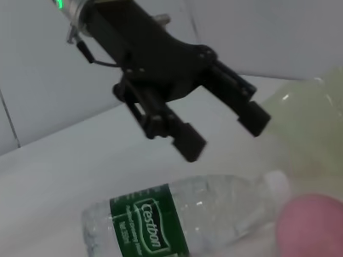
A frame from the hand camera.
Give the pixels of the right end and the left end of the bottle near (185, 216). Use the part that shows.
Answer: (292, 195) and (83, 236)
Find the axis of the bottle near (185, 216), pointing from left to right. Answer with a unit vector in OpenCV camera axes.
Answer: (0.96, -0.20, 0.17)
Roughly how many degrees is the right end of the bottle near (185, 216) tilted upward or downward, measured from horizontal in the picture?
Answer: 11 degrees up
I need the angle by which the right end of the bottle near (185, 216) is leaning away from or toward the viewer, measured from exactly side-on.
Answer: 9 degrees away
